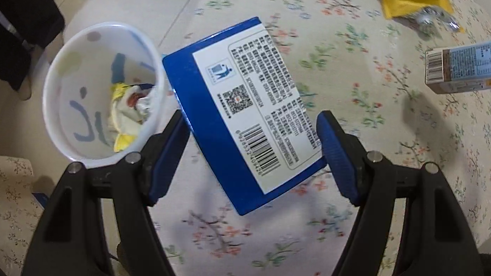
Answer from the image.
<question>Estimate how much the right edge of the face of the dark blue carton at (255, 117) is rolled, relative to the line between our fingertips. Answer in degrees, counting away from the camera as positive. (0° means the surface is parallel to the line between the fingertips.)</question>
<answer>10</answer>
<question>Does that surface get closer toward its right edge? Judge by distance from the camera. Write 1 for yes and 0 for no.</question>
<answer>0</answer>
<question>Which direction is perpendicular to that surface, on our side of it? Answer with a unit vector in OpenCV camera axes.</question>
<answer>[0.15, 0.12, -0.98]</answer>
